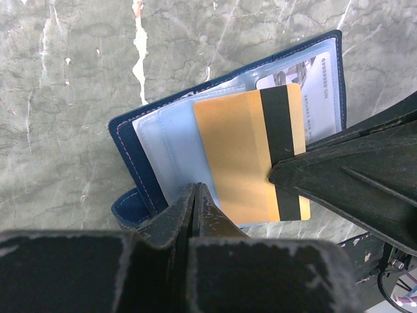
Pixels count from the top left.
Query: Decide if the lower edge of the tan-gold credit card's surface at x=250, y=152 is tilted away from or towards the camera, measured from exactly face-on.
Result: Away
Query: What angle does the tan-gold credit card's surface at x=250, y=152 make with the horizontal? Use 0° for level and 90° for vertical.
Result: 32 degrees
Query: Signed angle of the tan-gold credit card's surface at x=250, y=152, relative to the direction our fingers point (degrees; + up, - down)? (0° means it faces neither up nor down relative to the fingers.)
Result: 23
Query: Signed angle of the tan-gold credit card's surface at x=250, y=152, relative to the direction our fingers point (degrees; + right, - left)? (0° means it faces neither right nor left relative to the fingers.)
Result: -5
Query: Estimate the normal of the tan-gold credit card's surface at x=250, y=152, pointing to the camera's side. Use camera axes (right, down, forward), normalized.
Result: x=-0.10, y=0.43, z=-0.90
